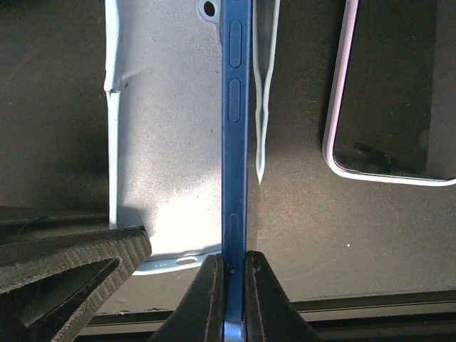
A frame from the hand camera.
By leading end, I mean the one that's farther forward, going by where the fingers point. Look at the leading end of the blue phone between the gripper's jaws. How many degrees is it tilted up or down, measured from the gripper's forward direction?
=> Up by 75 degrees.
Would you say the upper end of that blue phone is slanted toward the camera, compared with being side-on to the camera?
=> Yes.
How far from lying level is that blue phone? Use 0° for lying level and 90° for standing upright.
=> 5 degrees.
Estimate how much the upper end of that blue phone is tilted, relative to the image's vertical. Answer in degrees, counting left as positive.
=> -1
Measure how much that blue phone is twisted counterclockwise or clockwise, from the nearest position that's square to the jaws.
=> Clockwise by 1 degree.
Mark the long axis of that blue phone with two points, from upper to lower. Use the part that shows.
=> (236, 0) and (233, 336)
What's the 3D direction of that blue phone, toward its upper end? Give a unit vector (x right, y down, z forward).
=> (0.00, -0.98, -0.19)
